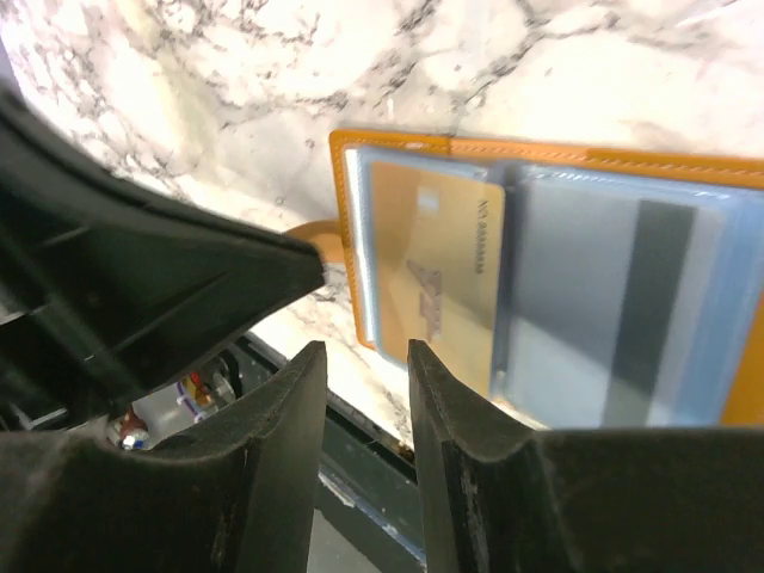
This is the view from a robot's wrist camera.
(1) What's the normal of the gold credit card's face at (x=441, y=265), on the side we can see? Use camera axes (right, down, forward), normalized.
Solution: [-0.71, 0.37, -0.60]
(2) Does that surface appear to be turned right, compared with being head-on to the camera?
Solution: No.
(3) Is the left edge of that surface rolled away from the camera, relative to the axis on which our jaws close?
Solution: Yes.
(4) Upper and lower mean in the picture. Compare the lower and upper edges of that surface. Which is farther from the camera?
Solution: Lower.
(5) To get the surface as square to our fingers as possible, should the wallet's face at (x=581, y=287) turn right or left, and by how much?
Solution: Turn it 43 deg right.
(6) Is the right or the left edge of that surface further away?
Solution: Left.
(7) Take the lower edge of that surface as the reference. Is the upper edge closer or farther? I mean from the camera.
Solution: Closer.
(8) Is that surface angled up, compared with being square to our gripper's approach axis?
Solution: Yes.
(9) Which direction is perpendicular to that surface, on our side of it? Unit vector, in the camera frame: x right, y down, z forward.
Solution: [-0.66, 0.39, -0.64]
